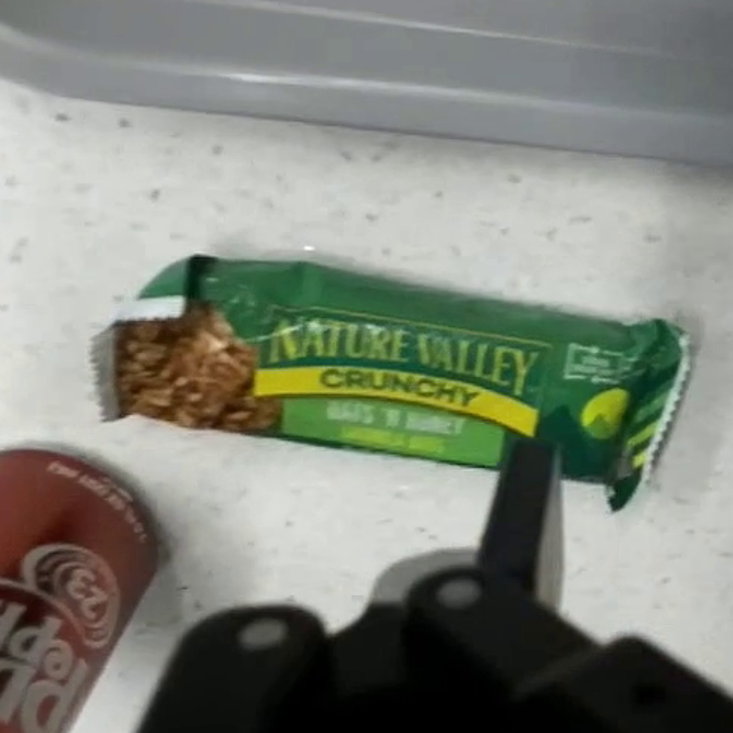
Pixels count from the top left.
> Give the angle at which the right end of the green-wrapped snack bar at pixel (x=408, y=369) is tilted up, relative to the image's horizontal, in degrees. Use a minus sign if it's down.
-8
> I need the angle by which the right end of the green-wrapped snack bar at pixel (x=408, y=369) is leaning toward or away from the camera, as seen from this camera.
toward the camera by 3°
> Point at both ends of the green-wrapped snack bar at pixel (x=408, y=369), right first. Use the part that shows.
(x=682, y=406) and (x=101, y=328)
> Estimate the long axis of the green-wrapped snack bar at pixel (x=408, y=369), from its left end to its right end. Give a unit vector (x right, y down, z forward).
x=0.99, y=0.14, z=-0.08
